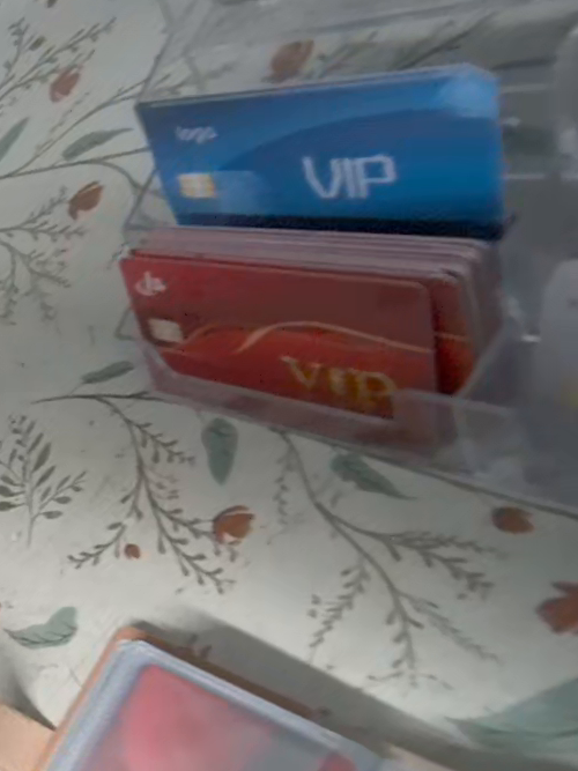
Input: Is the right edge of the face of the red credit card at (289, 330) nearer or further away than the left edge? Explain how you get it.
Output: Normal (right, down, forward): (-0.54, 0.63, -0.56)
Result: Nearer.
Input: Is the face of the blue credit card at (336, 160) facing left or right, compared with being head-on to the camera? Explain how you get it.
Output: Normal (right, down, forward): (-0.54, 0.64, -0.55)
Result: Left.
